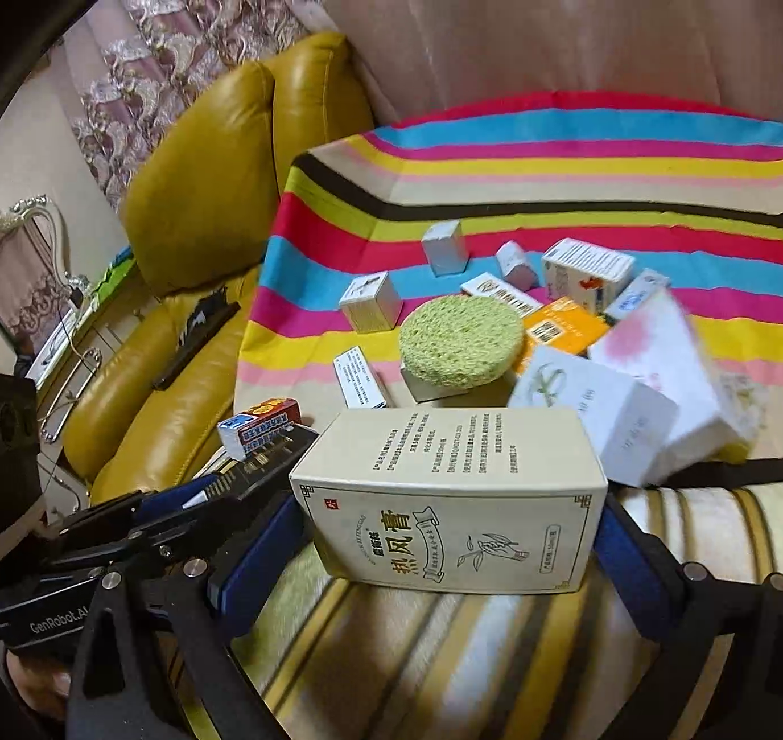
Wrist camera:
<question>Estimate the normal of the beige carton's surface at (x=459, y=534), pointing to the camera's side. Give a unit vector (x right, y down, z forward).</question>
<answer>[-0.27, 0.33, -0.90]</answer>
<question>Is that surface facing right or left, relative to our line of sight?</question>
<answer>Left.</answer>
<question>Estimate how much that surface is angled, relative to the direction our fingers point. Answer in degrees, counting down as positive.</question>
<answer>9</answer>
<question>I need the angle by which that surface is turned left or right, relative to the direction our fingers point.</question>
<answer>8° left.</answer>
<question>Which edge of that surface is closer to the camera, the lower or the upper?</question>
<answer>Upper.</answer>
